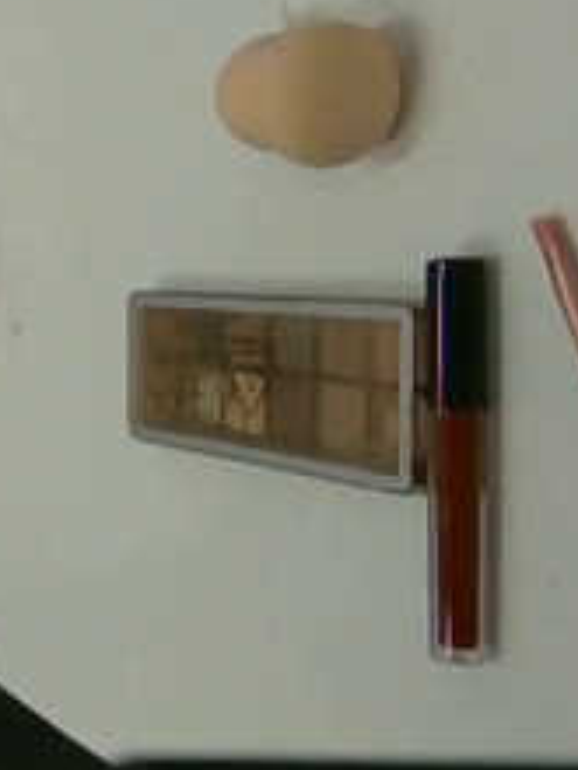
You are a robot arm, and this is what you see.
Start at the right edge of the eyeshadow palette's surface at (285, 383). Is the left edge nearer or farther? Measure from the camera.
Farther
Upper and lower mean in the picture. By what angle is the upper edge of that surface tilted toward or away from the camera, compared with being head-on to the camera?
Toward by 8°
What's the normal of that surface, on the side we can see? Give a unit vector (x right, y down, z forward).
[-0.76, 0.09, -0.65]
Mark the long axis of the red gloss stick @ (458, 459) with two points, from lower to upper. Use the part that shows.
(457, 662) and (459, 260)
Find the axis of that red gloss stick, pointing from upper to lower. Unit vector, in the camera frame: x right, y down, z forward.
[0.01, 0.99, 0.11]
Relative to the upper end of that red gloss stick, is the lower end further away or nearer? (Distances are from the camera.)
Further away
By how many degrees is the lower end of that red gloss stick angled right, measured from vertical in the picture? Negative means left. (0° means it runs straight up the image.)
0
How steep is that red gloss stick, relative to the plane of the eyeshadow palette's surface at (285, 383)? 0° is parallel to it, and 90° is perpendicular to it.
1°
